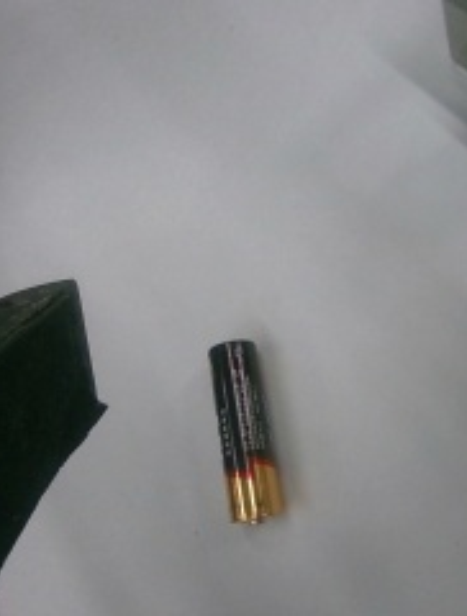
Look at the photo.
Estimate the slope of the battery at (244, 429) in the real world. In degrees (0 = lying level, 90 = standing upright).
2°.
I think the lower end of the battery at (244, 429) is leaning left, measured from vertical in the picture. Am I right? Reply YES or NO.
NO
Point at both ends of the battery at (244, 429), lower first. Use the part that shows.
(258, 522) and (230, 341)
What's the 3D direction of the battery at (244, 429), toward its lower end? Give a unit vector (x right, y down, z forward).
x=0.14, y=0.94, z=-0.32
